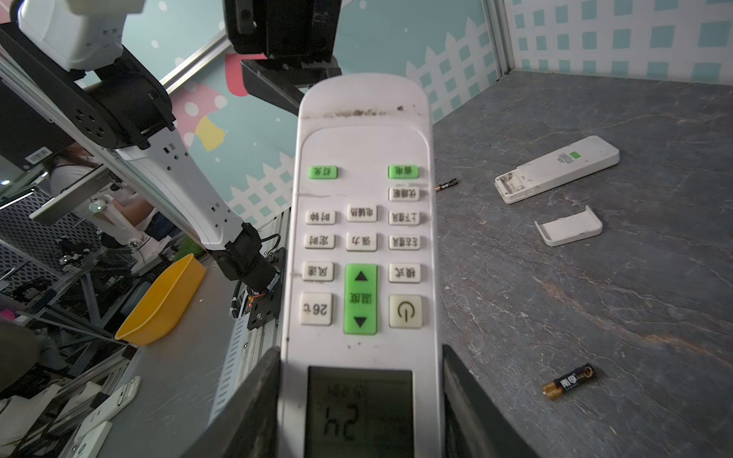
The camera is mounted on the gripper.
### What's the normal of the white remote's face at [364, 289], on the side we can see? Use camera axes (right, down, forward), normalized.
(-0.04, -0.18, -0.98)

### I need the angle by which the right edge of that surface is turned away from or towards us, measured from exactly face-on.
3° towards

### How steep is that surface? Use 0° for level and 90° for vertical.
46°

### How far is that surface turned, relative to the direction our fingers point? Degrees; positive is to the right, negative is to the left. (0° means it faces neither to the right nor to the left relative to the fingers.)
-5

